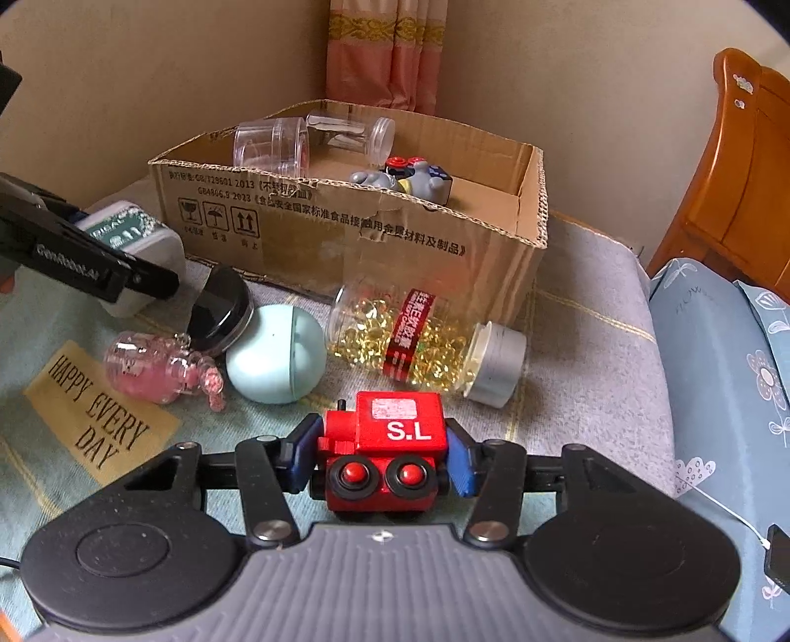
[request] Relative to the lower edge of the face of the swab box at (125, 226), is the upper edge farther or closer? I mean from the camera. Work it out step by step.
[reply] Normal (right, down, forward): (0.22, -0.70, -0.68)
Result: farther
